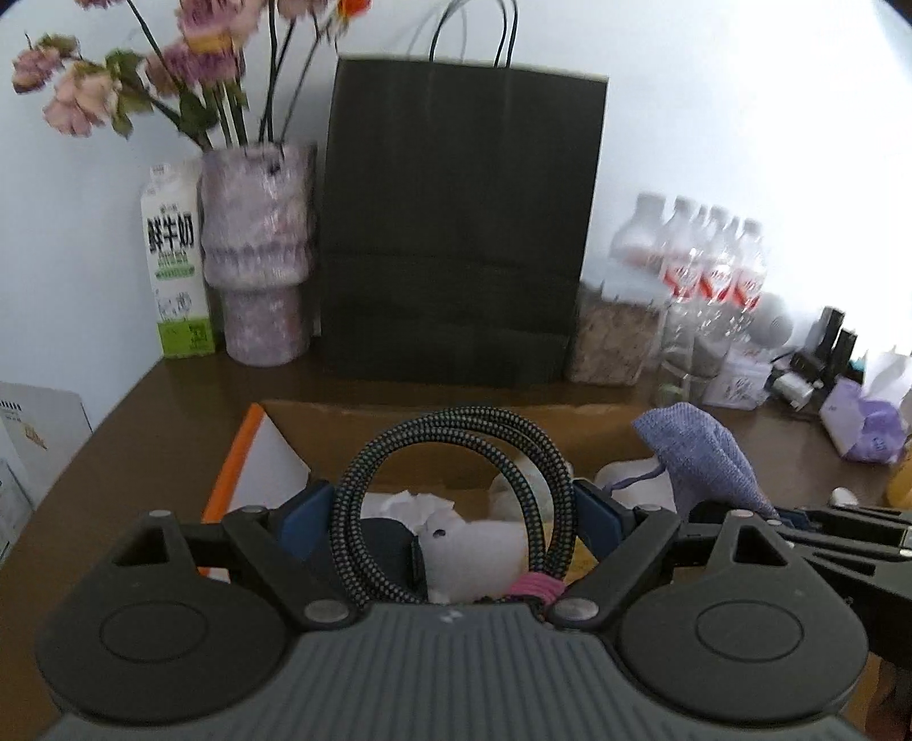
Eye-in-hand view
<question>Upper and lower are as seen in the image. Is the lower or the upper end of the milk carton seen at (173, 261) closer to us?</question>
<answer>Upper</answer>
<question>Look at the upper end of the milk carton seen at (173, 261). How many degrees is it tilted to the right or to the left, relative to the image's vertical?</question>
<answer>Left by 7 deg</answer>
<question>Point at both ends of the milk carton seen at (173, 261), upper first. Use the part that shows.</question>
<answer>(165, 164) and (191, 358)</answer>
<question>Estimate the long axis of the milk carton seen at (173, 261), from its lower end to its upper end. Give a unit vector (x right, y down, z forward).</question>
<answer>[0.06, -0.88, -0.47]</answer>
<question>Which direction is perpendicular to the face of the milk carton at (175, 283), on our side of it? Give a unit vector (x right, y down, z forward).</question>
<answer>[0.28, 0.48, -0.83]</answer>
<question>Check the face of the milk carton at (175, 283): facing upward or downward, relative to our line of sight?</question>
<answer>Down</answer>
